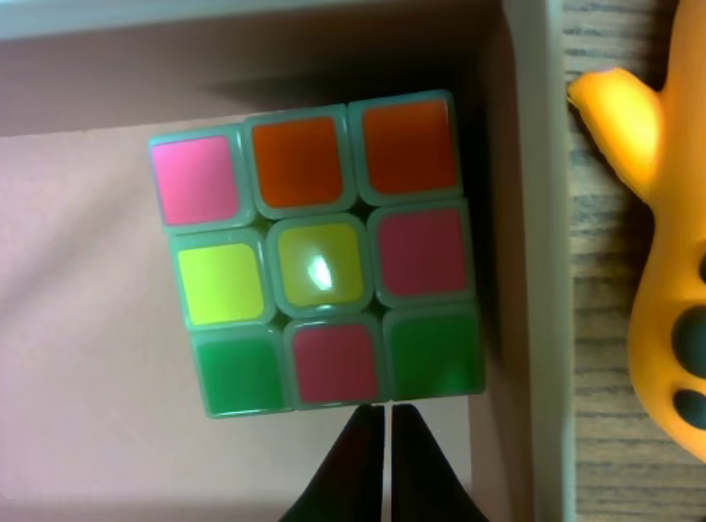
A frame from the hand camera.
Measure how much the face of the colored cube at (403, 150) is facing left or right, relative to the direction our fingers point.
Left by 3 deg
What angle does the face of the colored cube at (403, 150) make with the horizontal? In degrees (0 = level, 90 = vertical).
1 deg
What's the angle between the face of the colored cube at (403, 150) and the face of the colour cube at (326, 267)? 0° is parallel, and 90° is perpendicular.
1 deg
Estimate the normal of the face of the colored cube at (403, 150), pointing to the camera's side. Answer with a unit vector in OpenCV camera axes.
x=-0.12, y=0.15, z=-0.98
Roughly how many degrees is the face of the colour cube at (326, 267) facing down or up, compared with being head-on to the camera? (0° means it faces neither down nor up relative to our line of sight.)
Down by 9 deg
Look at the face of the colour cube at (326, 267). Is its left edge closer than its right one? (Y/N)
N
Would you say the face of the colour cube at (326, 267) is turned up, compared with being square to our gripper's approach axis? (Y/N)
Y
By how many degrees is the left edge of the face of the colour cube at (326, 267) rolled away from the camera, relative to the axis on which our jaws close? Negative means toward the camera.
4
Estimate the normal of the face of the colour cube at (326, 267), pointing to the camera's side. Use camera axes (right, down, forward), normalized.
x=-0.13, y=0.14, z=-0.98
